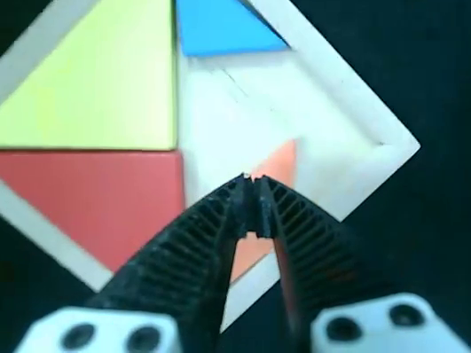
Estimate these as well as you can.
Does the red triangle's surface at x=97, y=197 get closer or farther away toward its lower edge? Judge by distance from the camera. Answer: Farther away.
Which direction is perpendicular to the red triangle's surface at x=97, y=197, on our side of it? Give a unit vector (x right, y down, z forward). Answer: x=-0.01, y=0.29, z=-0.96
